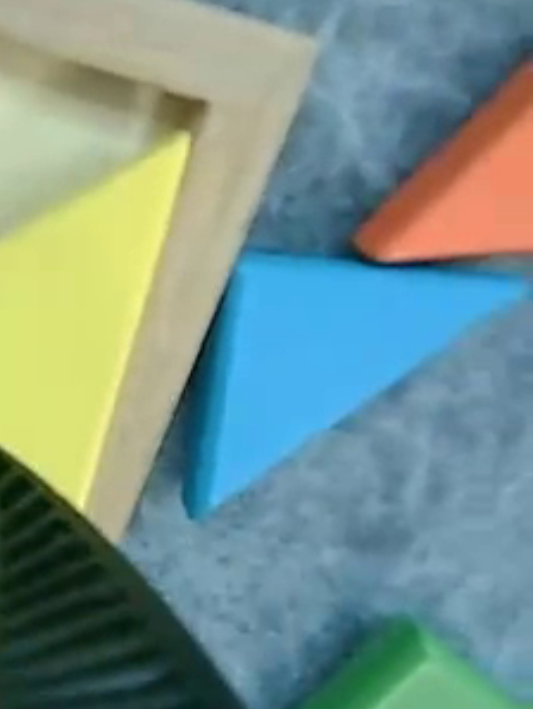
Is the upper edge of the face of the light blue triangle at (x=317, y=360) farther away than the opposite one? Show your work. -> Normal (right, down, forward): [0.33, 0.30, -0.90]
Result: No
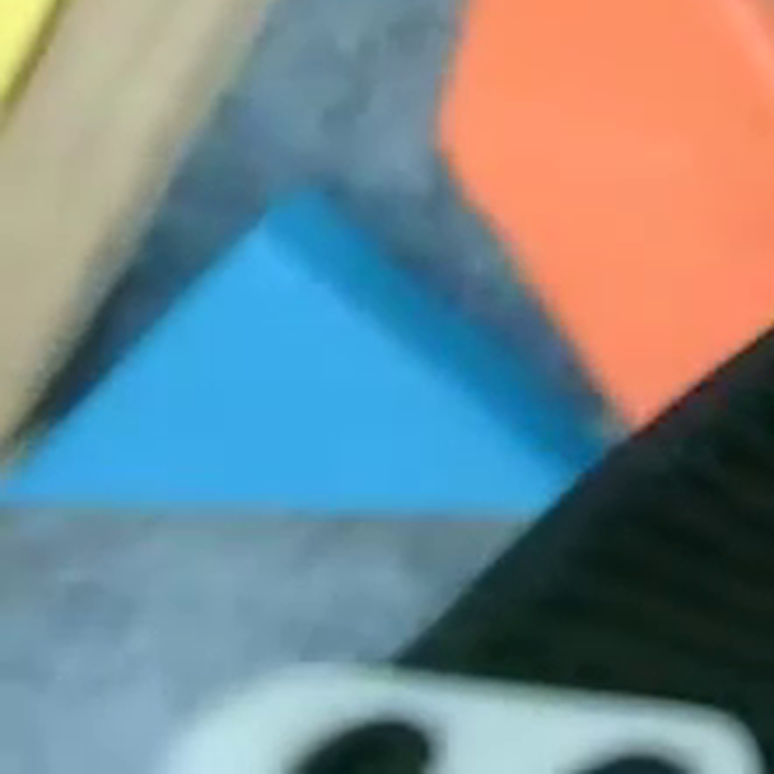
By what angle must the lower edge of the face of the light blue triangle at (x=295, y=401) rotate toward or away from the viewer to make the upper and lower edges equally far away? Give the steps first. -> Normal (right, down, forward): [-0.33, 0.54, -0.78]
Result: Turn it toward the viewer by 35°
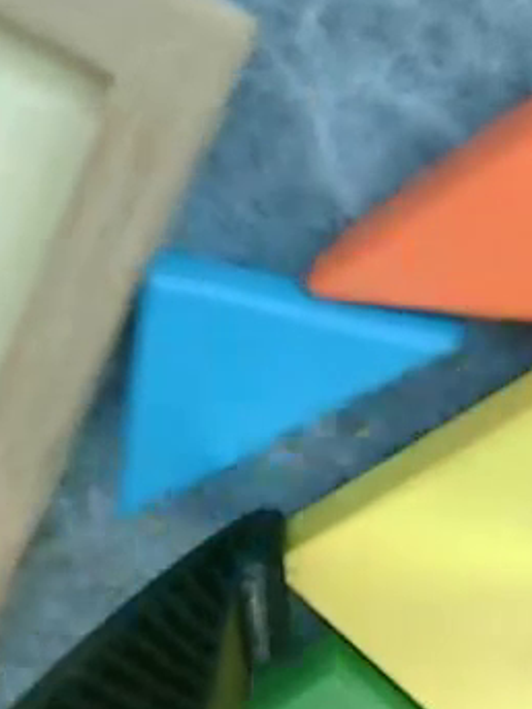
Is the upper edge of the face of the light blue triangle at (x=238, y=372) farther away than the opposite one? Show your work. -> Normal (right, down, forward): [-0.12, 0.42, -0.90]
Result: No
